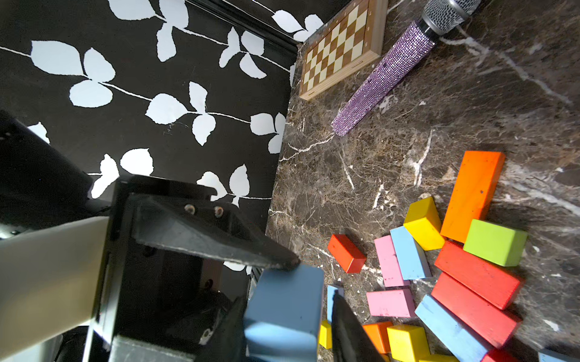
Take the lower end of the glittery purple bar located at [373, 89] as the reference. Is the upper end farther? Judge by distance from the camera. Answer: no
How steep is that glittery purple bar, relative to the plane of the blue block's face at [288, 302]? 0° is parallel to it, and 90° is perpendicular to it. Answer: 48°
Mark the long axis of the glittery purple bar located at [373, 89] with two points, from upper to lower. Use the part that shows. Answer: [424, 32] and [335, 133]
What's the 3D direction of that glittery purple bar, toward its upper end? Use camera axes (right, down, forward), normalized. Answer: x=0.43, y=-0.46, z=-0.78
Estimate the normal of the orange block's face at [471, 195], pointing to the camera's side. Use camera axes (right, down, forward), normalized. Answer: x=-0.88, y=-0.16, z=-0.45
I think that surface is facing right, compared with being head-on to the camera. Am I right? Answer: no
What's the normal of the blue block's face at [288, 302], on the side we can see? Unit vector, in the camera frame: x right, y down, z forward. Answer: x=0.03, y=-0.91, z=-0.41
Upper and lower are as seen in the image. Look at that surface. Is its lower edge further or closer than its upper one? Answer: closer
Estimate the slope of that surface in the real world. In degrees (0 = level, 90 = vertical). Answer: 73°
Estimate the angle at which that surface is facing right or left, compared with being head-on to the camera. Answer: 2° right
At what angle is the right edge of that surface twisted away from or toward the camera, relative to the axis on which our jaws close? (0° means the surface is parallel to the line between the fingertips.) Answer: 1° away
